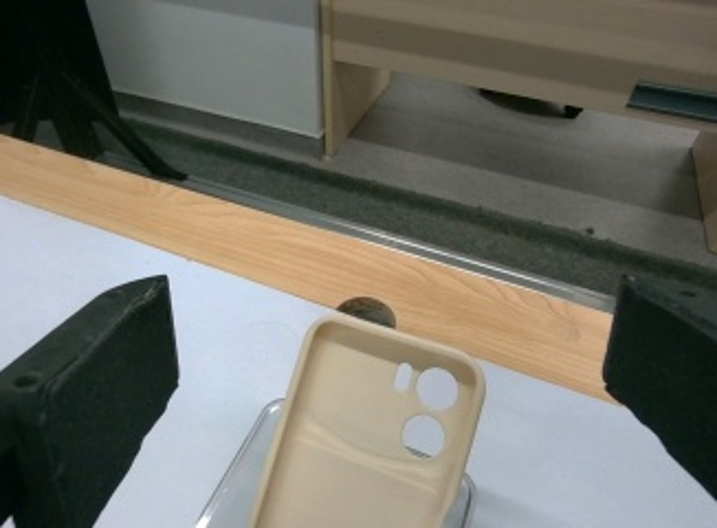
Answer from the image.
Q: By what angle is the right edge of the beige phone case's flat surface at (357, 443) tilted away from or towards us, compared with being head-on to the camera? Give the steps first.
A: Normal (right, down, forward): [-0.13, -0.23, -0.96]
Result: 8 deg towards
